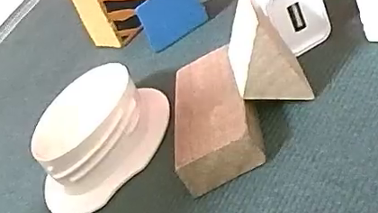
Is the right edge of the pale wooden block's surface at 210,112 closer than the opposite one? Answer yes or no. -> Yes.
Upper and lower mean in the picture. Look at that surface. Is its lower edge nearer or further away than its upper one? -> Nearer.
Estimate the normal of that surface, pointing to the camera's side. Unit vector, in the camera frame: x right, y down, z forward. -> x=-0.48, y=-0.71, z=-0.51
